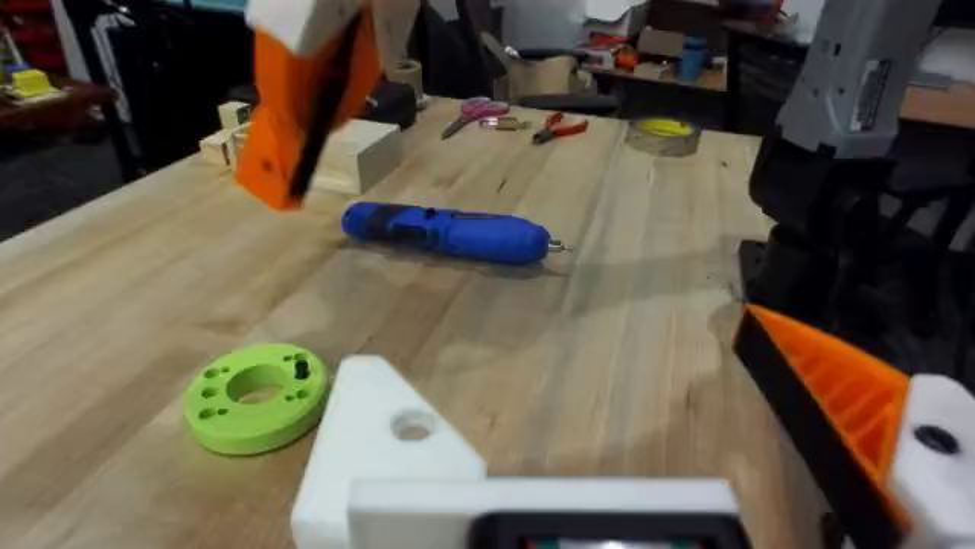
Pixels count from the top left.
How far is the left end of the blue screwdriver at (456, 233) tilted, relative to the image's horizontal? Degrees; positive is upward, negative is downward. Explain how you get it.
Ends: left (342, 217); right (569, 249)
Result: 8
